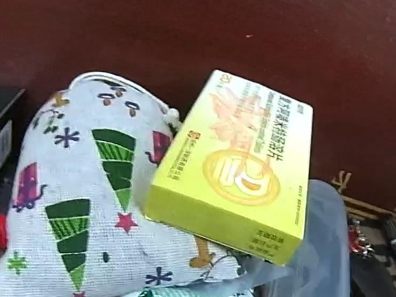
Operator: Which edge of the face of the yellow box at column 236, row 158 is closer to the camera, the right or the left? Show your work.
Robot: Normal (right, down, forward): [0.26, -0.75, -0.62]
Result: Left
